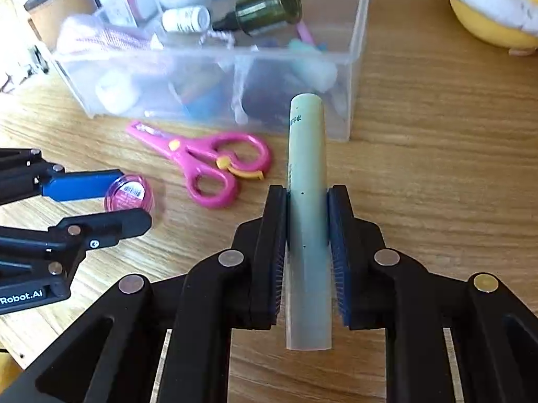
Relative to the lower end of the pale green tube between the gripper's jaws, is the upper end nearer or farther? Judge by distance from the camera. farther
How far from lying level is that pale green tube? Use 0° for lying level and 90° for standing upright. 12°
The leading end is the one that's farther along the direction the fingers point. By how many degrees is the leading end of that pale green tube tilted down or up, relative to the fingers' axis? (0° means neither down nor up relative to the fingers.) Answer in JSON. {"direction": "up", "degrees": 44}
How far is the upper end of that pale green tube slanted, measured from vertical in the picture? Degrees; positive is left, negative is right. 0
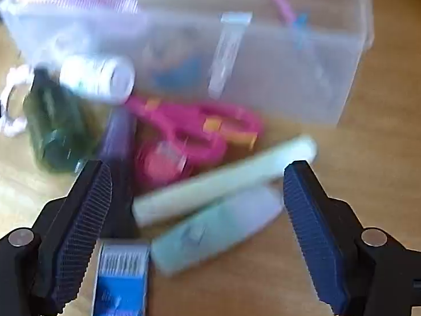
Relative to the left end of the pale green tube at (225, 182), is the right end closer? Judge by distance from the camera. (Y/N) N
